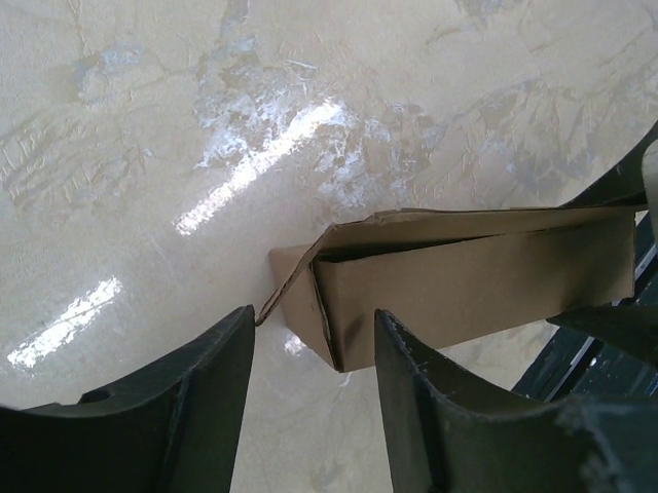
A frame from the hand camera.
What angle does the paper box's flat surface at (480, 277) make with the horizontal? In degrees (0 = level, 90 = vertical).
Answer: 10 degrees
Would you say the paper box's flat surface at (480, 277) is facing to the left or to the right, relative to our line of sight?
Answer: to the right
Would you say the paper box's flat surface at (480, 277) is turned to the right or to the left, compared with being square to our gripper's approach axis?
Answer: to the right
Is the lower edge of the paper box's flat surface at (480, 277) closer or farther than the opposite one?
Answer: farther
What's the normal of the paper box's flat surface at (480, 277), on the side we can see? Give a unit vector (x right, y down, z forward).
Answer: [0.33, 0.12, -0.94]
